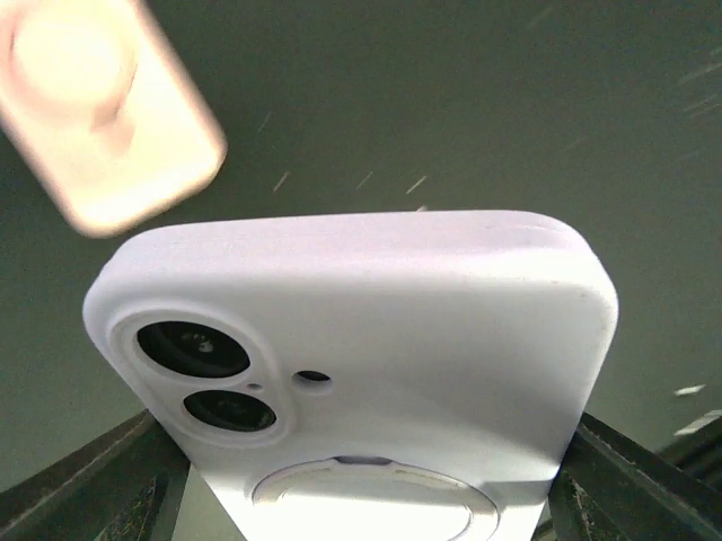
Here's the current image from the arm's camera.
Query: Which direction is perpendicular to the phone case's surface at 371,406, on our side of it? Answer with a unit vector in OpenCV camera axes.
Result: [-0.06, 0.60, -0.80]
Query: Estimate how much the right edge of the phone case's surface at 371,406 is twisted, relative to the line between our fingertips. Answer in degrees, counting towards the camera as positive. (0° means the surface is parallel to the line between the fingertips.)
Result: 2
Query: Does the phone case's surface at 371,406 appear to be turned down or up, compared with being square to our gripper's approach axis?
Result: down
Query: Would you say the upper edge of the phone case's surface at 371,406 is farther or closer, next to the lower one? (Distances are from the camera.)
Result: closer
